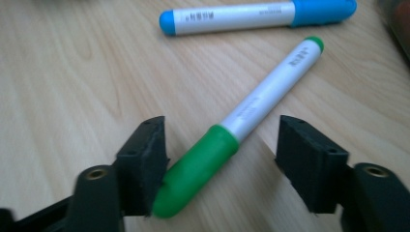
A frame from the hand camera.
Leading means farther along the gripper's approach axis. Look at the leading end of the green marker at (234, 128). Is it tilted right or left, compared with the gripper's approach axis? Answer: right
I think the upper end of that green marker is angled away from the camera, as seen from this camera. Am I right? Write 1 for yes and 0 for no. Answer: 1
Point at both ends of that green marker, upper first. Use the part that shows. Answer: (319, 38) and (153, 213)
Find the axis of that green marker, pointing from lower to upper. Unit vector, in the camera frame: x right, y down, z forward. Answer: x=0.69, y=-0.66, z=0.31
